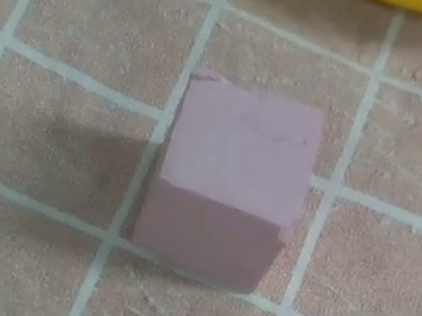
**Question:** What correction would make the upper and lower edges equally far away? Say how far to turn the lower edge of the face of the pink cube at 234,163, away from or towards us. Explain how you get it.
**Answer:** Normal (right, down, forward): x=0.26, y=-0.53, z=-0.81
Result: turn it 33° away from us

